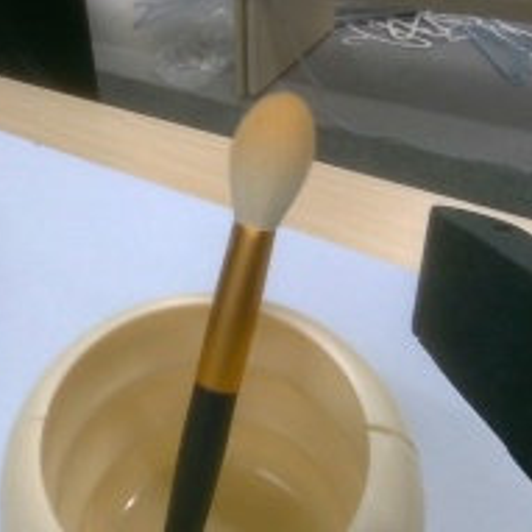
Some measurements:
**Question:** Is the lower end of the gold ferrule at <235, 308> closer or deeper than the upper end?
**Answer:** deeper

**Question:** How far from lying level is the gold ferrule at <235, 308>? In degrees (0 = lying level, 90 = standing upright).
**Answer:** 56°

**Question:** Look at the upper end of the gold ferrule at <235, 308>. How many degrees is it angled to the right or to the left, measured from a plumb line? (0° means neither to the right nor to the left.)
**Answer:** right by 17°

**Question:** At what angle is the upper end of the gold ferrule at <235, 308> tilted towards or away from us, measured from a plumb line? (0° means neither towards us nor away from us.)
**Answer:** away by 31°

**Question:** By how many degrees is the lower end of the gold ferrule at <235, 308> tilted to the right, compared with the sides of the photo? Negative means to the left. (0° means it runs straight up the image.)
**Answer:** -15

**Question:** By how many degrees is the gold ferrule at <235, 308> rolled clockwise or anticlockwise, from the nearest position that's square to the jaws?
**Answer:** clockwise by 12°

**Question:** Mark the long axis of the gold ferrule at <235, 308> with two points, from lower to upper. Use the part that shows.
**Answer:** <214, 390> and <256, 228>

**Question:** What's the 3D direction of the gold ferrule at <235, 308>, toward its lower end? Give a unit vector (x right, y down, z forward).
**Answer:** [-0.25, 0.95, 0.20]

